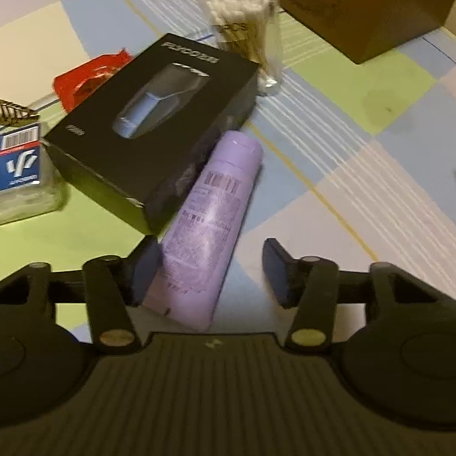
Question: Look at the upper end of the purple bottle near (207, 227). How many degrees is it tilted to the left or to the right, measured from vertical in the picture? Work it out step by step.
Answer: Ends: upper (241, 132); lower (172, 321)
Result: 20° right.

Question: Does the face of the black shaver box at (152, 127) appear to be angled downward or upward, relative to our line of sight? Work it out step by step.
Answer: Normal (right, down, forward): [0.09, -0.40, -0.91]
Result: Up.

